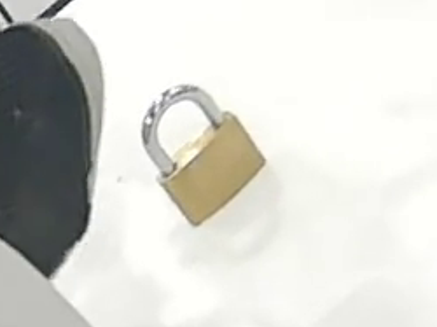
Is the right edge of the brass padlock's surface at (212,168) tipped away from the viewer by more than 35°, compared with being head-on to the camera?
no

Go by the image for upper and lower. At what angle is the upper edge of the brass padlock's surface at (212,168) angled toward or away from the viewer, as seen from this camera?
toward the viewer by 14°

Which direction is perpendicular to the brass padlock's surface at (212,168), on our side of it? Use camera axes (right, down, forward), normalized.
[0.45, 0.21, -0.87]

